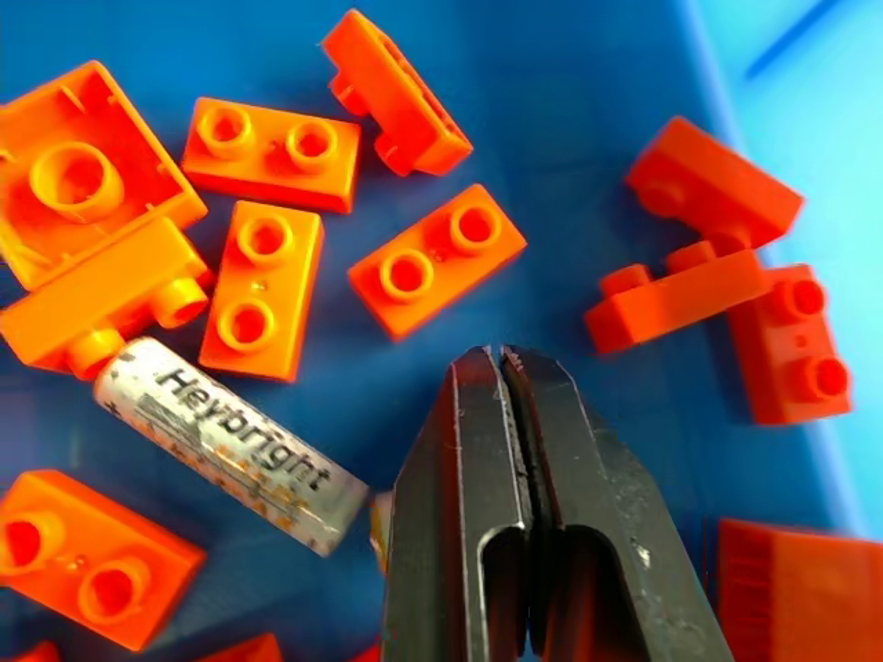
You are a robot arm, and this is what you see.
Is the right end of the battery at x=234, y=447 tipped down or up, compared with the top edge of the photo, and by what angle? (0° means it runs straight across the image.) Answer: Down by 36 degrees.
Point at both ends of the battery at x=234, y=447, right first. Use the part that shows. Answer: x=348, y=528 and x=112, y=359
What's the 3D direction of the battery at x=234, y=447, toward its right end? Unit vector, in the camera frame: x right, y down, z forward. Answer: [0.81, 0.59, 0.05]
